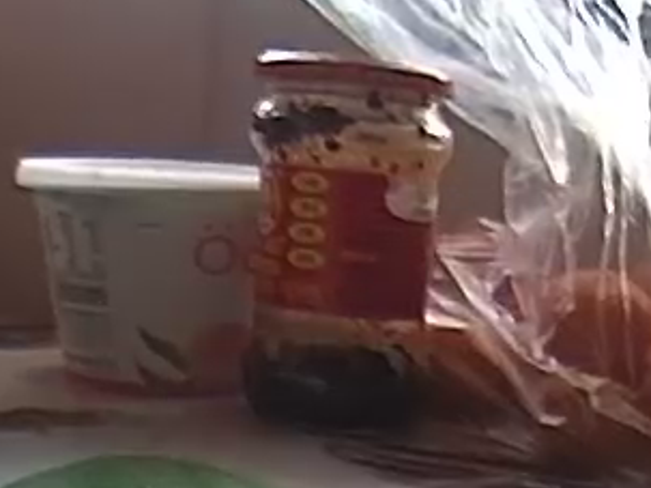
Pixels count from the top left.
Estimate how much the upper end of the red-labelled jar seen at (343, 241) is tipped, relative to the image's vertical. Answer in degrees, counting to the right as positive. 2
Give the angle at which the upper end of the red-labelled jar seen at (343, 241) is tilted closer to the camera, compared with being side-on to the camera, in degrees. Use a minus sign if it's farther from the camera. 6
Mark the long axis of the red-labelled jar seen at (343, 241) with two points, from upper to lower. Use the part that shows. (348, 56) and (335, 428)
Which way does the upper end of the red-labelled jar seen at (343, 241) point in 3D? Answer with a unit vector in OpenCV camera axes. (0.05, -0.99, -0.10)
